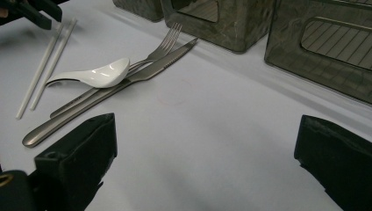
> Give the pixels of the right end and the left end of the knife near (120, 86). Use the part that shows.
(199, 43) and (20, 141)
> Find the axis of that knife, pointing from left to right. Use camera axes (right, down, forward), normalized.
(0.80, -0.52, 0.31)
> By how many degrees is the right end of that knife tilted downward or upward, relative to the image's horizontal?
29° up
